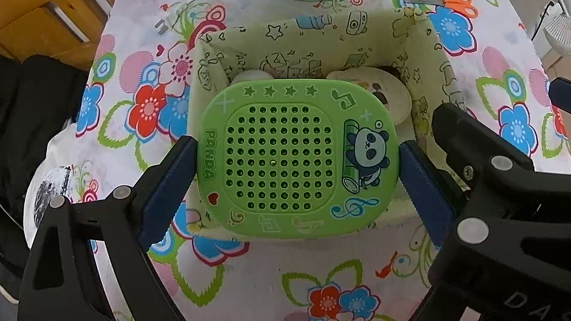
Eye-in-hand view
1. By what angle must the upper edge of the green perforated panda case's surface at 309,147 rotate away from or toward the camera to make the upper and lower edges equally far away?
Turn it 6° toward the camera
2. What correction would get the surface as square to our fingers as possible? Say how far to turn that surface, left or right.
Turn it 2° right
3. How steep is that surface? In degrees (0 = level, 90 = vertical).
7°
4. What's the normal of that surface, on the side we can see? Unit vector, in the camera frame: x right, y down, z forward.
[-0.05, -0.05, -1.00]
